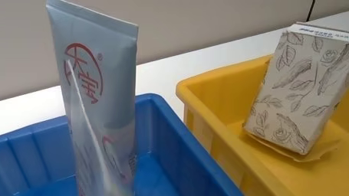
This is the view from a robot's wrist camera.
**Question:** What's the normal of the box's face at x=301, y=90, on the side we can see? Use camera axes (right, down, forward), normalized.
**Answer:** [-0.54, 0.09, -0.84]

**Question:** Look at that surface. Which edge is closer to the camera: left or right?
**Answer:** the right edge

